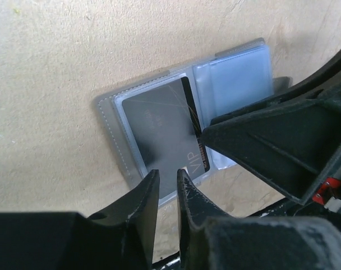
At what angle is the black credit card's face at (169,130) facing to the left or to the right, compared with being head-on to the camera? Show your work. Normal (right, down, forward): x=0.37, y=0.26, z=-0.89
Result: Right by 22°
